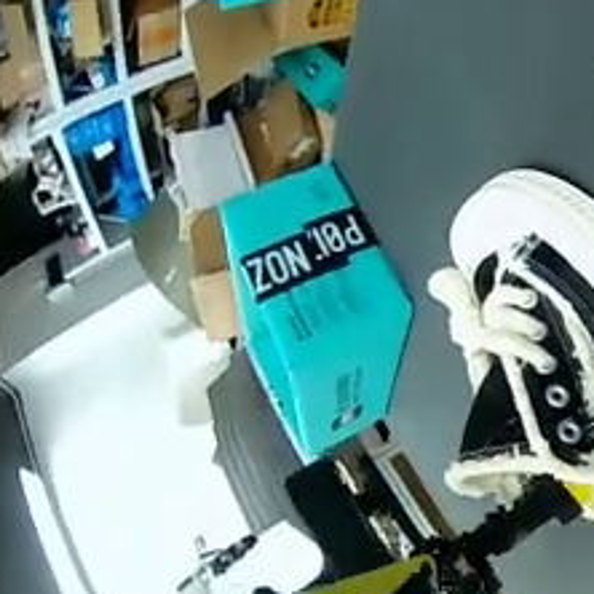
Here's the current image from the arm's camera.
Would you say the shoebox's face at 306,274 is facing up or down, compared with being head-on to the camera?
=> Up.
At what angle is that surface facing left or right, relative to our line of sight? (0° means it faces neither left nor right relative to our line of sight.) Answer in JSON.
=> {"direction": "none", "degrees": 0}
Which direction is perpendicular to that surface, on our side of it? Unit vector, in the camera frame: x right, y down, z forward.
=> x=-0.02, y=-0.50, z=-0.86
